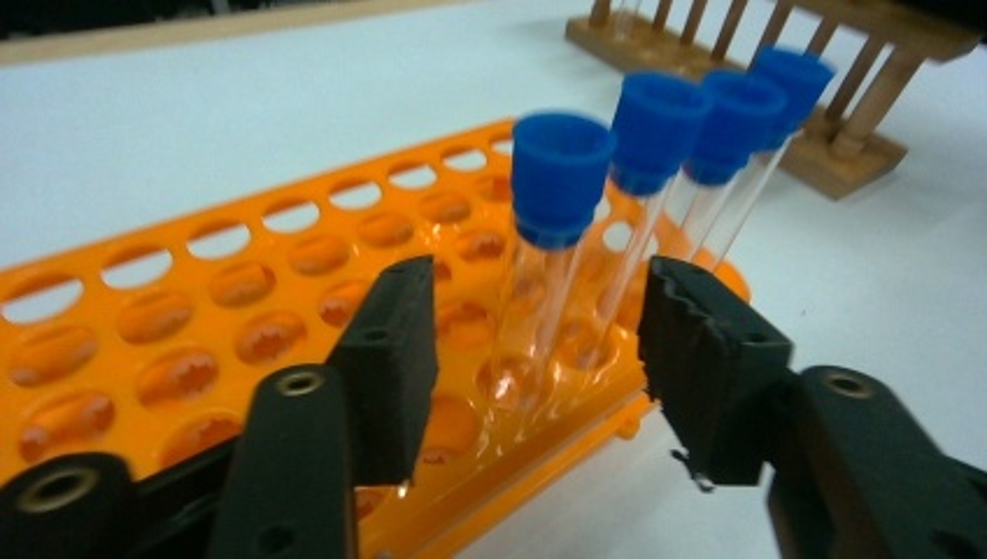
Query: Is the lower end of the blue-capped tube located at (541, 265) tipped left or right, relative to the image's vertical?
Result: Left.
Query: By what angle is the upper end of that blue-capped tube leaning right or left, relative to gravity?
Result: Right by 1°.
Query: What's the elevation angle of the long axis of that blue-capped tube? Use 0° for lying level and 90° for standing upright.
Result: 86°.
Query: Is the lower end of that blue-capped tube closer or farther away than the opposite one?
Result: Farther away.
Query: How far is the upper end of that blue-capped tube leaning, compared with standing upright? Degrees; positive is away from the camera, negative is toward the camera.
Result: -4
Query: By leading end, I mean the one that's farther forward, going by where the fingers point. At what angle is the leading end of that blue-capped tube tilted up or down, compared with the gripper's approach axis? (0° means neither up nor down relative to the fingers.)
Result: Down by 57°.
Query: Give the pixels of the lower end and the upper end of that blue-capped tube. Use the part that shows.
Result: (508, 411) and (575, 115)
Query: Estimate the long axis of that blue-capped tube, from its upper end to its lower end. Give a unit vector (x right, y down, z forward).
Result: [-0.07, 0.63, 0.77]
